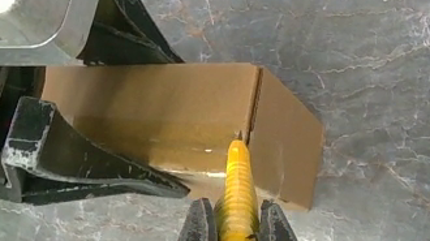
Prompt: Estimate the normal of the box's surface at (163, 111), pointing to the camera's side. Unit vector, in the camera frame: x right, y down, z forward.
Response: [-0.46, -0.31, -0.83]

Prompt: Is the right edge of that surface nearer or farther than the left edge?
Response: nearer

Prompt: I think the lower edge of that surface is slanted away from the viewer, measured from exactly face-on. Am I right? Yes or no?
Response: no

